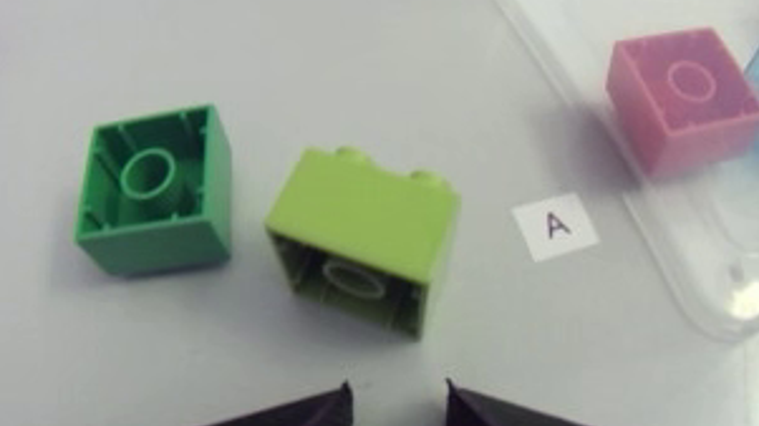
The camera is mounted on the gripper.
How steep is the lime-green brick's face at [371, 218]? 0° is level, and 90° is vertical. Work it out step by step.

Normal (right, down, forward): (-0.05, -0.45, -0.89)
Up: (-0.03, -0.50, -0.86)
Result: 3 degrees.

